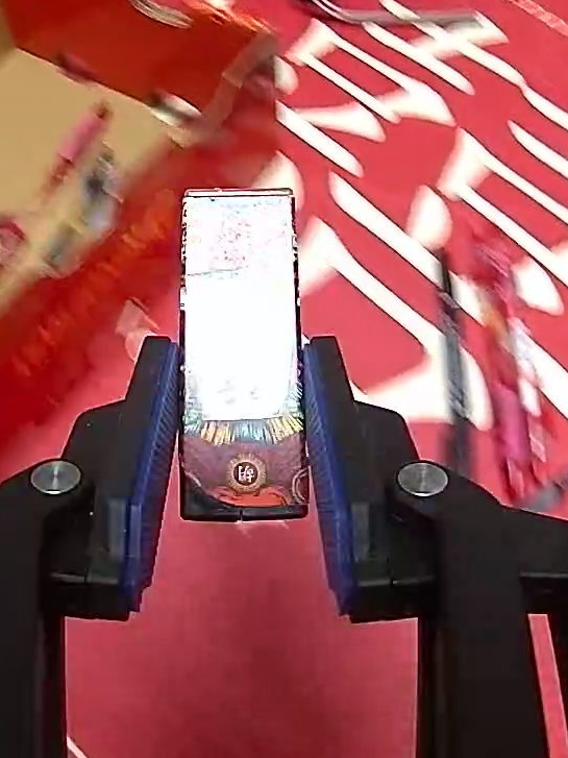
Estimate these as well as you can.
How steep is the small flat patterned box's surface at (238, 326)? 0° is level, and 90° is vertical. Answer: 14°
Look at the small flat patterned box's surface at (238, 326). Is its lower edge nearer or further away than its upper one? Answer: nearer
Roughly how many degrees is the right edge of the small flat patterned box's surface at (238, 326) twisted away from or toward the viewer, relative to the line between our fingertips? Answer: toward by 1°
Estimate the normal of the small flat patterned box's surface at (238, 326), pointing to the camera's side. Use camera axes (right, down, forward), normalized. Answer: x=0.06, y=-0.20, z=-0.98
